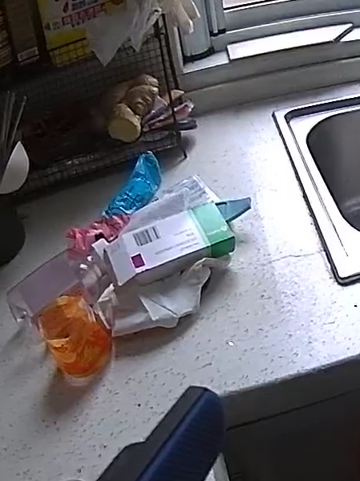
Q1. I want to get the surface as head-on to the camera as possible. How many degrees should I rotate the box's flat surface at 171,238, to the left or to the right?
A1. turn it right by 11 deg

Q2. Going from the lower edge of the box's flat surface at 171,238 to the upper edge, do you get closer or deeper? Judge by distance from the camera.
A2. deeper

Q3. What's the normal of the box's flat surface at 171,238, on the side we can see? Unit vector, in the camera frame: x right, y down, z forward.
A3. [-0.13, -0.67, -0.73]

